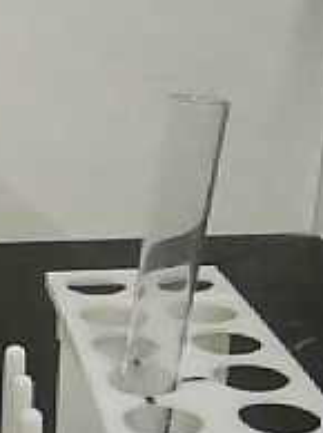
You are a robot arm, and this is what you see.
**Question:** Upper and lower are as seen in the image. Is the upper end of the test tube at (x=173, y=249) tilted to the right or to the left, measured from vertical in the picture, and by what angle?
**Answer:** 11° right.

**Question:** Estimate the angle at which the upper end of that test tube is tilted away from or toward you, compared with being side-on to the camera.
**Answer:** 16° toward.

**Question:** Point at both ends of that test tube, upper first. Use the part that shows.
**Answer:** (x=203, y=97) and (x=144, y=393)

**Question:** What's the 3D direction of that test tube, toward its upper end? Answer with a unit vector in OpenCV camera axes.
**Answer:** (0.16, -0.96, -0.25)

